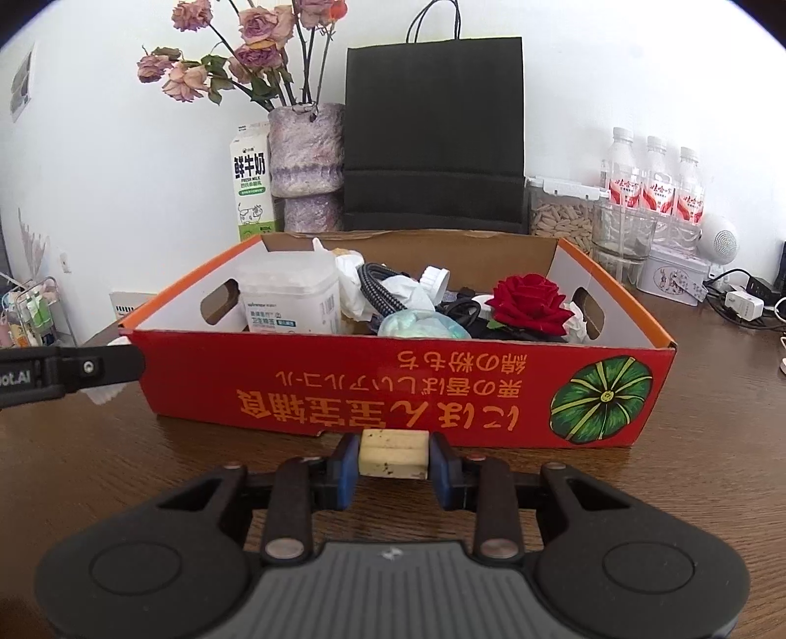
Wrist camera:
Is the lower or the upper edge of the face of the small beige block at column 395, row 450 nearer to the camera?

lower

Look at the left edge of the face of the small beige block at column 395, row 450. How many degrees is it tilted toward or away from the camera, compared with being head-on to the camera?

away by 3°

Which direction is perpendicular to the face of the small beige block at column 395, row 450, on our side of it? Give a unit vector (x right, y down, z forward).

(-0.05, -0.86, -0.51)

